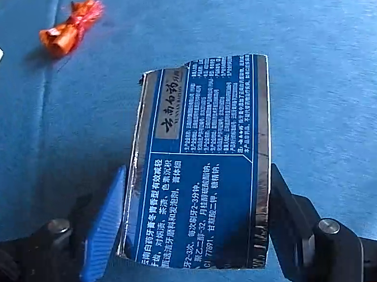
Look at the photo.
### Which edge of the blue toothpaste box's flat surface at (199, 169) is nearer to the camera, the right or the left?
right

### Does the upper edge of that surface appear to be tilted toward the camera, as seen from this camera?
no

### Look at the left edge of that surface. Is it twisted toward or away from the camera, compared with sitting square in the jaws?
away

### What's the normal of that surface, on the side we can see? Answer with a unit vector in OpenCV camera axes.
x=-0.22, y=-0.33, z=-0.92

